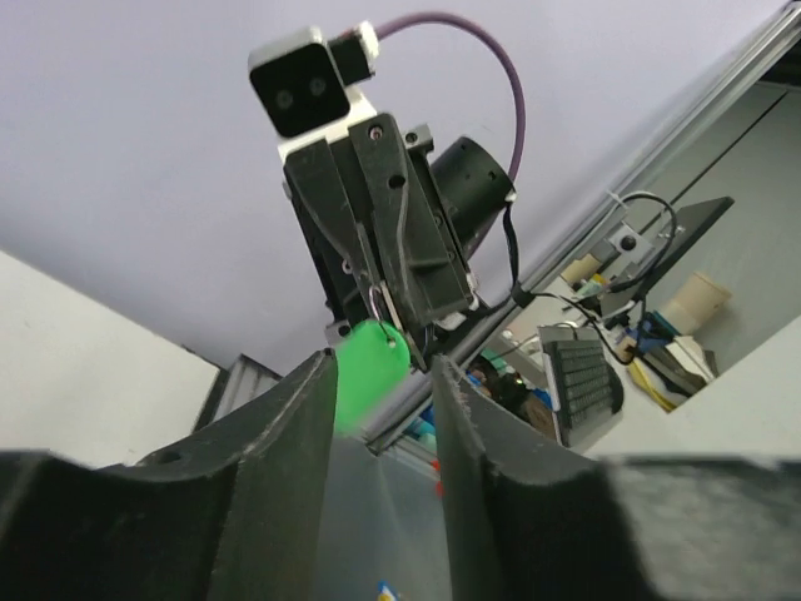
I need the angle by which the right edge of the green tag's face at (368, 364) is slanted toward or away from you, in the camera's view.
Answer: toward me by 18°
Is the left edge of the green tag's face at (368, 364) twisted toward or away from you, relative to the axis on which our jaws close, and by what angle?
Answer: away from me by 14°
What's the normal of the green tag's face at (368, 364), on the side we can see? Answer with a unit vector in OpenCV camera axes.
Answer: x=-0.25, y=-0.19, z=-0.95
